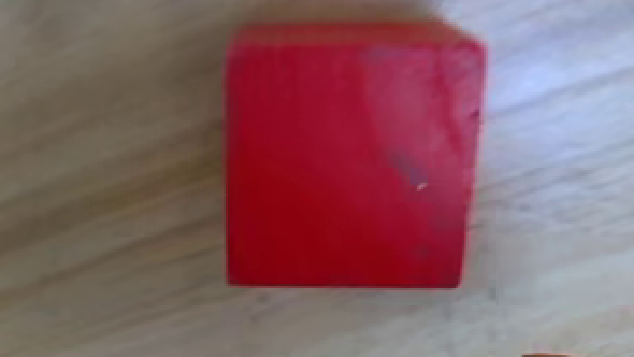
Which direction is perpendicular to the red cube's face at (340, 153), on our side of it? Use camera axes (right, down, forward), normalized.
x=0.04, y=0.26, z=-0.96
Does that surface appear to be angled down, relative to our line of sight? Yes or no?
yes
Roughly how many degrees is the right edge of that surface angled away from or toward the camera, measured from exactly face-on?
4° away
